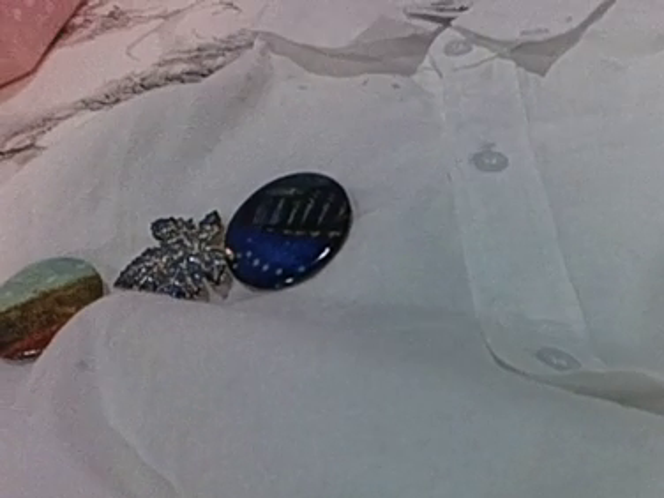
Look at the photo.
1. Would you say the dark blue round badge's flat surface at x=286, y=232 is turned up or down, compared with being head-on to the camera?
Up
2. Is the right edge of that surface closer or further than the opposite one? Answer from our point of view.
Closer
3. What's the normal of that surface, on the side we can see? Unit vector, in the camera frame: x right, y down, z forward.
x=-0.28, y=-0.57, z=-0.77
